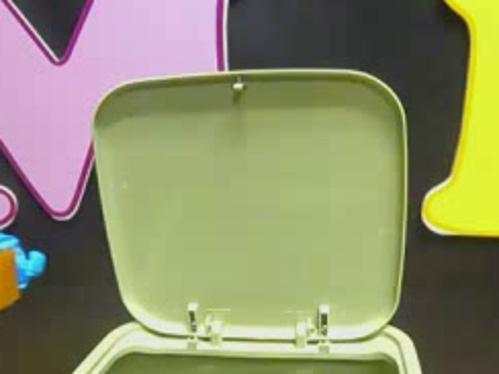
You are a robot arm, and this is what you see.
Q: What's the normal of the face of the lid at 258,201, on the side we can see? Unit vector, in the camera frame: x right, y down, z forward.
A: (-0.16, 0.28, -0.95)
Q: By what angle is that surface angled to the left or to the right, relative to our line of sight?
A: 9 degrees to the left.
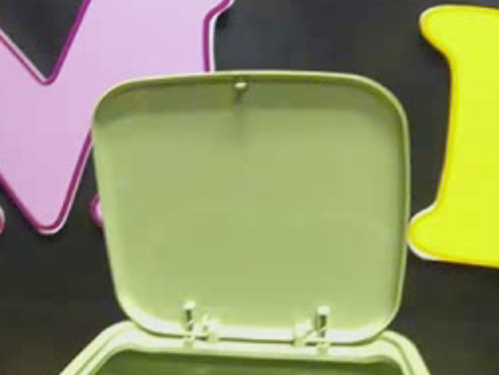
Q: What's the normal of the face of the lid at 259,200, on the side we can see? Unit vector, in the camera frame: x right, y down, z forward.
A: (-0.13, 0.17, -0.98)
